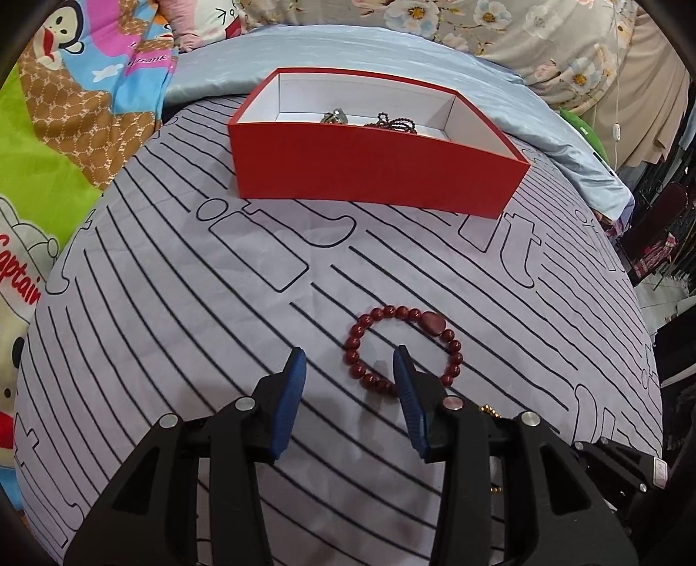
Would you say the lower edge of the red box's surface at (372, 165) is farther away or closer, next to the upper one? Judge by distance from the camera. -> Farther away
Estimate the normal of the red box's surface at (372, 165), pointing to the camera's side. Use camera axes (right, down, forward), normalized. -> x=0.03, y=0.86, z=-0.50
